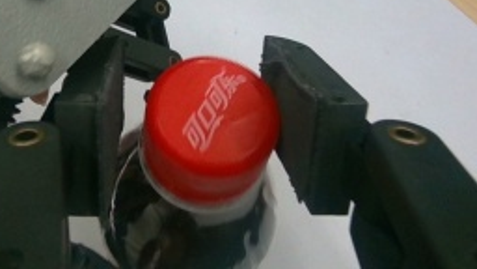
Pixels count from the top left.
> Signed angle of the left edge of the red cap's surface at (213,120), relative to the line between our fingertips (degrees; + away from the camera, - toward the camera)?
-4
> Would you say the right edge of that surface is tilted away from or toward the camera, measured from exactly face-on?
Away.
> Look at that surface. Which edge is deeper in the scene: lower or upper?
Upper.
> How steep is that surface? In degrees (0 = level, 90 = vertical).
2°.
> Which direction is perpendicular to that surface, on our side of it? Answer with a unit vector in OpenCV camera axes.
(0.24, -0.40, -0.88)
